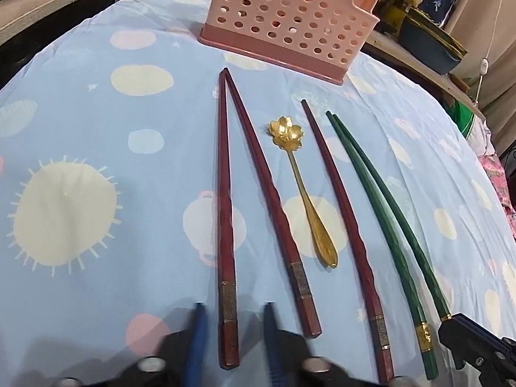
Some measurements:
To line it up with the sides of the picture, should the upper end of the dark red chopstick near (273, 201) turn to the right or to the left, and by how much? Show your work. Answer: Ends: upper (225, 68); lower (313, 337)
Result: Turn it to the right by 18°.
